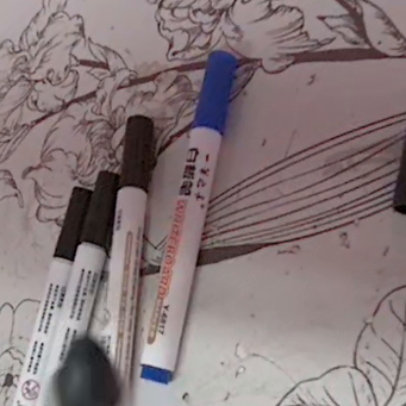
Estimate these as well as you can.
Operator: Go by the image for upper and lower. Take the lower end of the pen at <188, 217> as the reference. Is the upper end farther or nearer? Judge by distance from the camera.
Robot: Farther.
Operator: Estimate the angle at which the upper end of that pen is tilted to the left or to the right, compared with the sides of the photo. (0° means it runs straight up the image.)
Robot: 12 deg to the right.
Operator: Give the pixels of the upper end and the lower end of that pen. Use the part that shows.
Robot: <224, 51> and <153, 381>
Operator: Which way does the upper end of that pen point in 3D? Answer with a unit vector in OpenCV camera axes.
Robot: [0.21, -0.94, 0.25]
